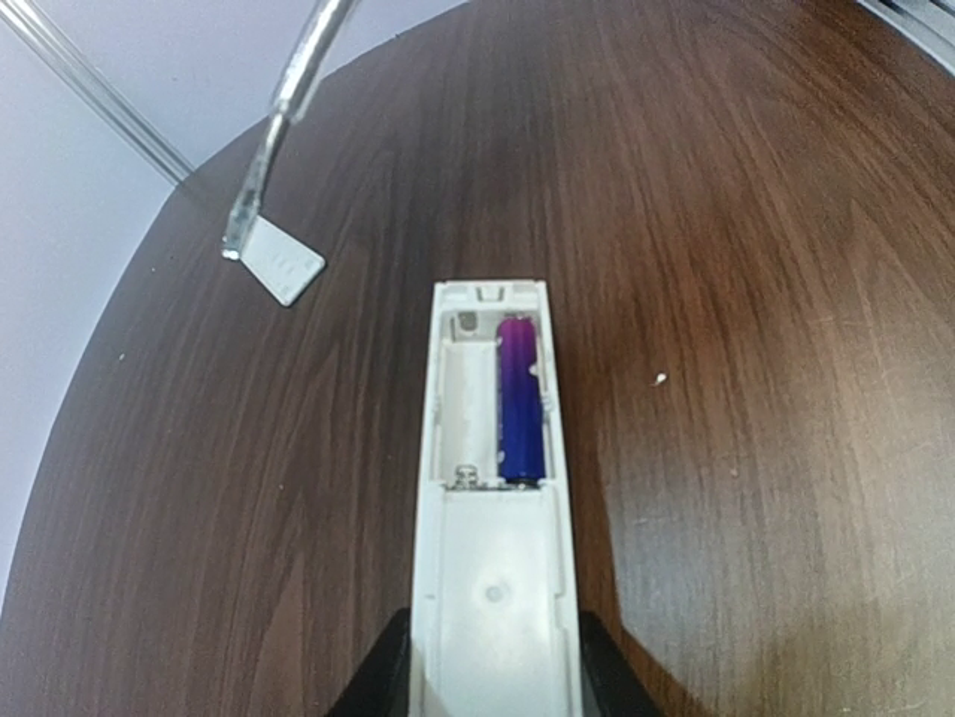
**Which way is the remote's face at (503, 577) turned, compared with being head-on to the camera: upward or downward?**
up

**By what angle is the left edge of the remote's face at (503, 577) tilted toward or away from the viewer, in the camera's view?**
away by 1°

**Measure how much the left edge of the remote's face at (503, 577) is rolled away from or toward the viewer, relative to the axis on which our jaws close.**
away by 2°

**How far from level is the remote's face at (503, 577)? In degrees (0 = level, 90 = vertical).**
25°

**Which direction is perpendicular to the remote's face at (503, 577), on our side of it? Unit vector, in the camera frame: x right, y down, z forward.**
[-0.06, -0.66, -0.75]

